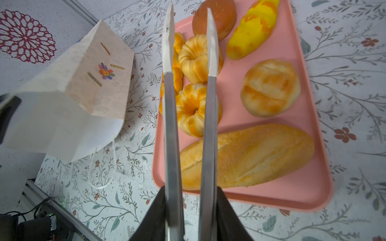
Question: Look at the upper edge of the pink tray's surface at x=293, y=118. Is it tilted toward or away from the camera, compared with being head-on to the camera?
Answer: away from the camera

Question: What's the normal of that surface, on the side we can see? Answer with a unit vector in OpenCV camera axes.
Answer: [-0.45, -0.27, -0.85]

